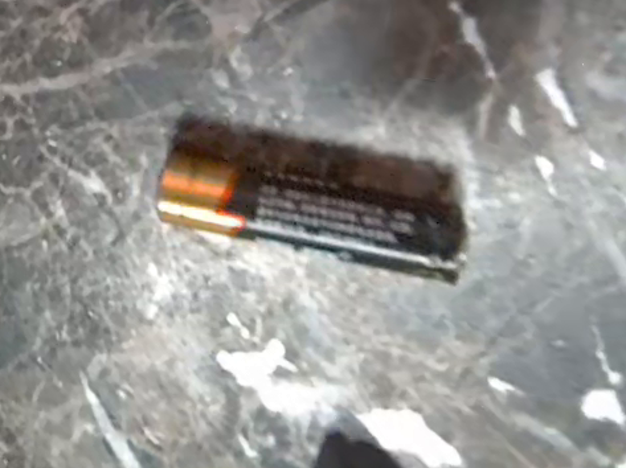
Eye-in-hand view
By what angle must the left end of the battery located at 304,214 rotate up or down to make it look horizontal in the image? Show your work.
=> Ends: left 159,183; right 463,249
Result: turn it down by 12 degrees
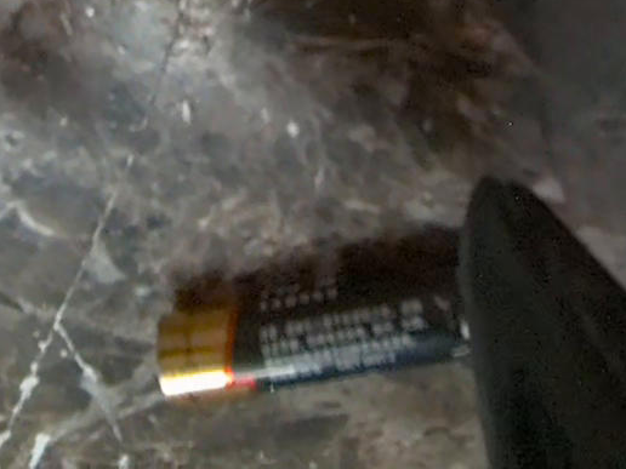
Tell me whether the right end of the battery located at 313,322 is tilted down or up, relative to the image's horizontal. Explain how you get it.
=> Ends: right 472,289; left 156,356
Result: up
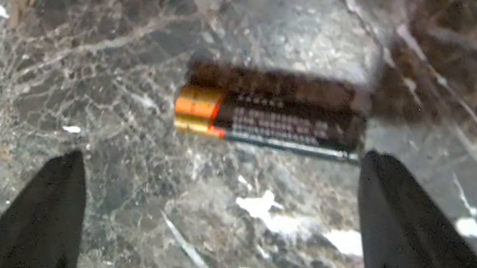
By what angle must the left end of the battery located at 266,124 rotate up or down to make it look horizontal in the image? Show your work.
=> Ends: left 174,106; right 364,143
Result: turn it down by 11 degrees
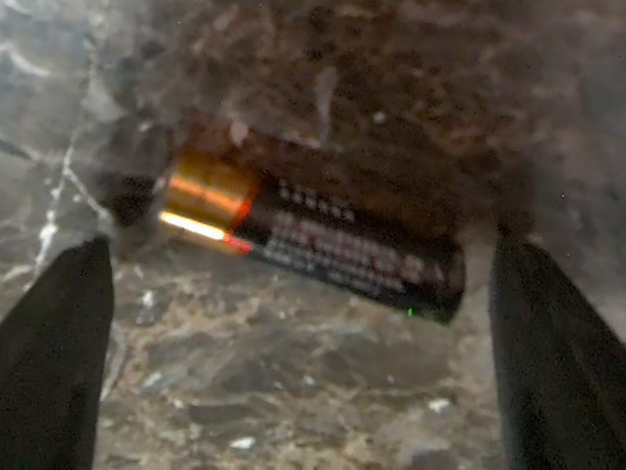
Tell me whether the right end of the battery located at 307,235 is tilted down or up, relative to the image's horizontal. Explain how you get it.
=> Ends: right 462,293; left 162,182
Result: down
